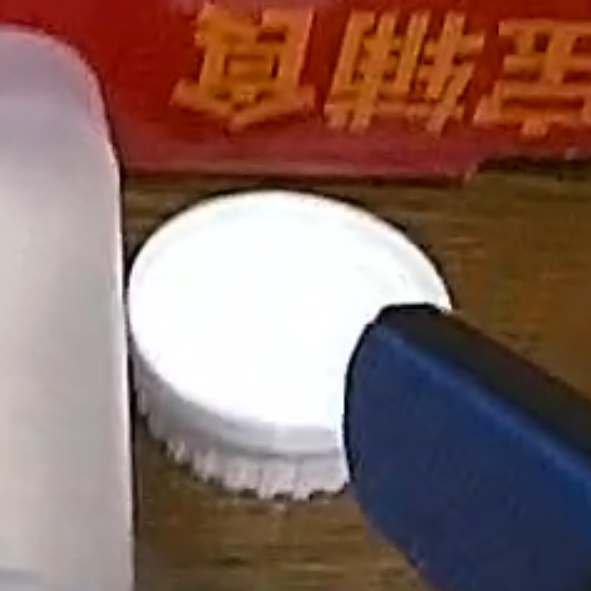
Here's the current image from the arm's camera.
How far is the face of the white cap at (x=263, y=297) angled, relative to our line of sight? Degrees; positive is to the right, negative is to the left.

11

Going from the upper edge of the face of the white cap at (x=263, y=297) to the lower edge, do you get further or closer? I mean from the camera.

closer

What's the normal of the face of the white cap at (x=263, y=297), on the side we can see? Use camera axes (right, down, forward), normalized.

(0.14, -0.71, -0.69)

